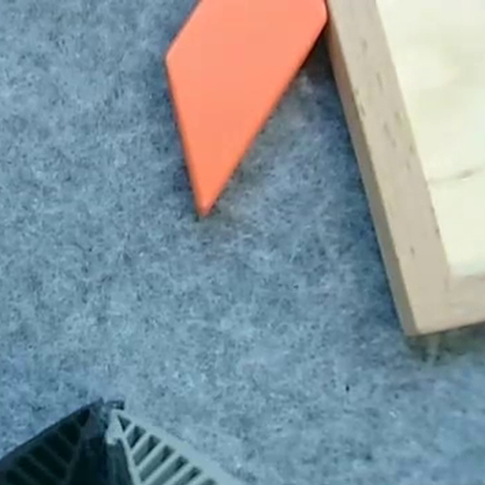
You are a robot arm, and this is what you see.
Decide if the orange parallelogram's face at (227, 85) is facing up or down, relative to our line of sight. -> up
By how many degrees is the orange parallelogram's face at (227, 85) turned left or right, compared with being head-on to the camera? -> 3 deg right
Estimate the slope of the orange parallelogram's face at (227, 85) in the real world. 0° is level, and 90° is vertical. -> 2 deg
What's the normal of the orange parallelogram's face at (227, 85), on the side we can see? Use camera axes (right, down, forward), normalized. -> [0.08, -0.21, -0.97]
